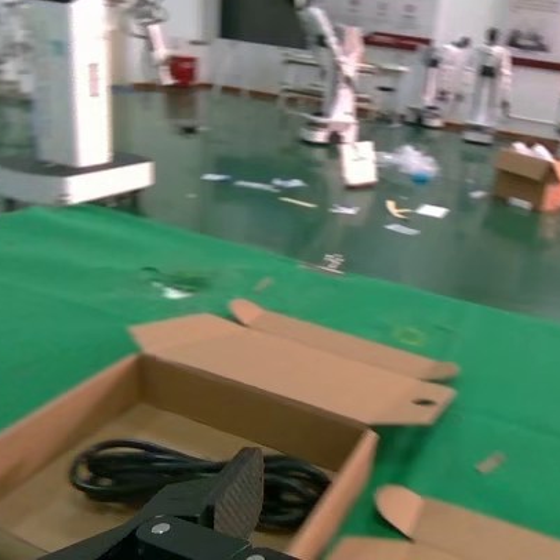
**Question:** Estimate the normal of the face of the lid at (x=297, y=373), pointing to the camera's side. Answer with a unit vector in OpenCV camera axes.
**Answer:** x=0.20, y=-0.97, z=-0.15

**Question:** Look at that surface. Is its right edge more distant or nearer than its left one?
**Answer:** more distant

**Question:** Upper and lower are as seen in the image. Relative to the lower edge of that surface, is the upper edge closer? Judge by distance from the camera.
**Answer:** no

